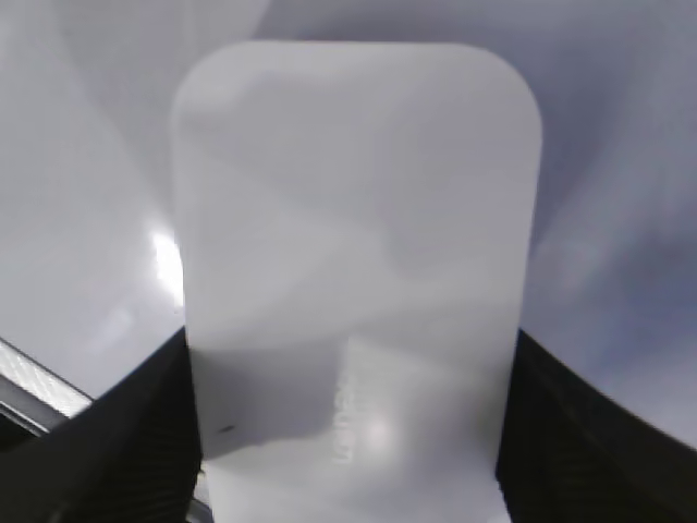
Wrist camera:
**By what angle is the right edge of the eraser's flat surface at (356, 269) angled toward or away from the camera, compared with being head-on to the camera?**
2° toward

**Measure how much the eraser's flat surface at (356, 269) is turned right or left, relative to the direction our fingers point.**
4° left

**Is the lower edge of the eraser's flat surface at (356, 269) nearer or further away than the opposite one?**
further away

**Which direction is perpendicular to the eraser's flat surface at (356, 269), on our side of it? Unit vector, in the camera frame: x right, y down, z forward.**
[-0.04, 0.37, -0.93]

